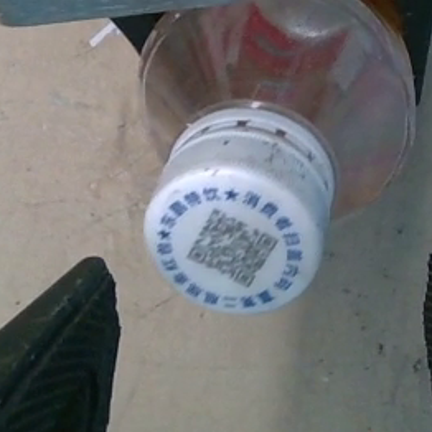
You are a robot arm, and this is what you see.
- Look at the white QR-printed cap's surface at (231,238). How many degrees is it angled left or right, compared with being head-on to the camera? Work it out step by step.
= Normal (right, down, forward): (-0.21, 0.58, -0.79)
Result: Left by 14°
